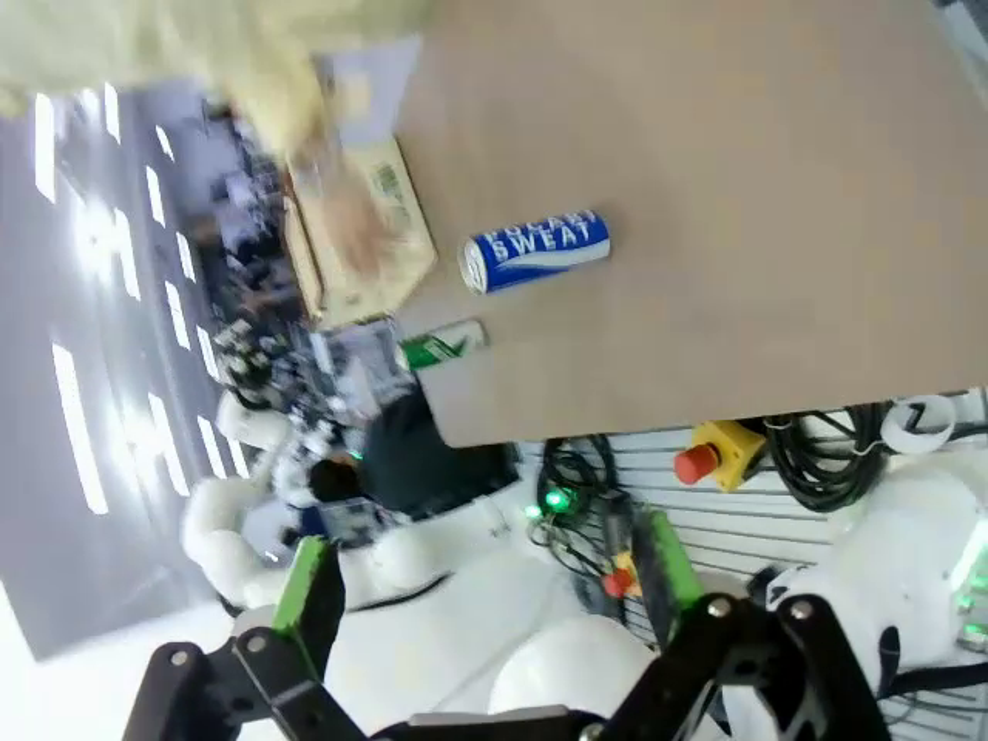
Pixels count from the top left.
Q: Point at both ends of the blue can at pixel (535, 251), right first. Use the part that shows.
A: (608, 231) and (462, 273)
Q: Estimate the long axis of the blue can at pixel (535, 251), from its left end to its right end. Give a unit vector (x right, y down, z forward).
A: [0.88, -0.34, 0.34]
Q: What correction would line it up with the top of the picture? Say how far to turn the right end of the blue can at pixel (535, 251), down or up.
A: Turn it down by 16°
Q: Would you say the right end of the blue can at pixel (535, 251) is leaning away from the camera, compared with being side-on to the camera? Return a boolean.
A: True
